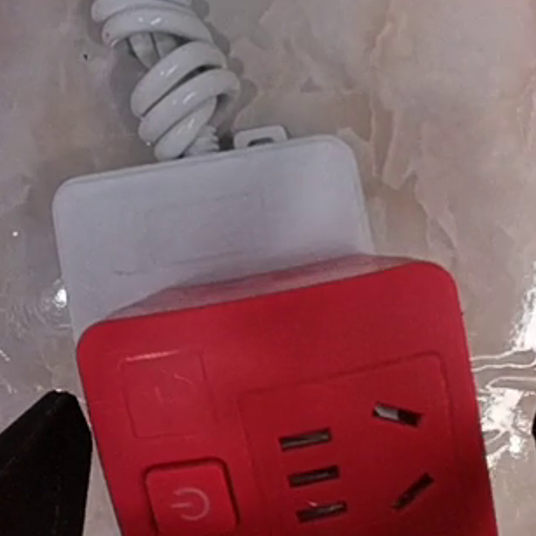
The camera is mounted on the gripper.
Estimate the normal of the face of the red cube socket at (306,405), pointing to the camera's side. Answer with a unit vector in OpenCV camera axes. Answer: x=0.01, y=0.02, z=-1.00
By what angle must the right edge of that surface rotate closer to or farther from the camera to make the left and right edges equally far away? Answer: Turn it closer to the camera by 4 deg
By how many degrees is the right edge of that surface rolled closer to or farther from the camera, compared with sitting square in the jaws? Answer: Farther from the camera by 5 deg
